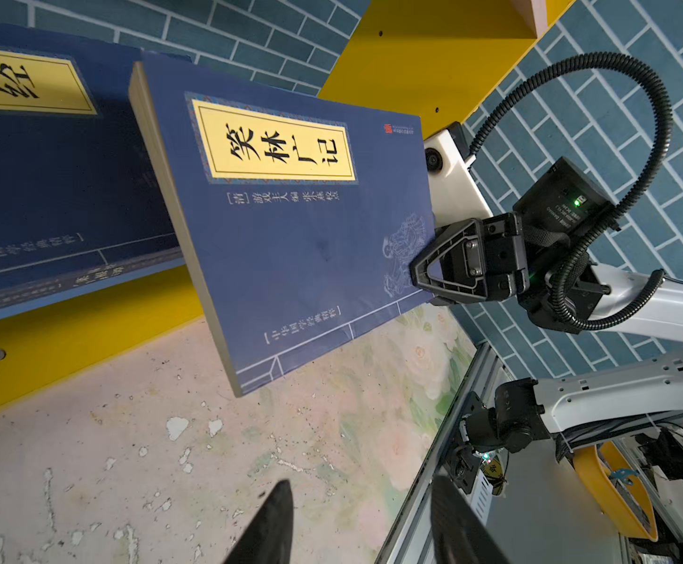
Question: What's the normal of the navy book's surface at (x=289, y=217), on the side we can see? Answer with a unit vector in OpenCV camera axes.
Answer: x=0.68, y=-0.11, z=-0.72

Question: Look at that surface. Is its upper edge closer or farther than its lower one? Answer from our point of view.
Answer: Farther

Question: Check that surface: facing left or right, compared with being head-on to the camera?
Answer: Right

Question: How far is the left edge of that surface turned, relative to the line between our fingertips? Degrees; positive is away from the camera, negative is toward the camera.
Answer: -46

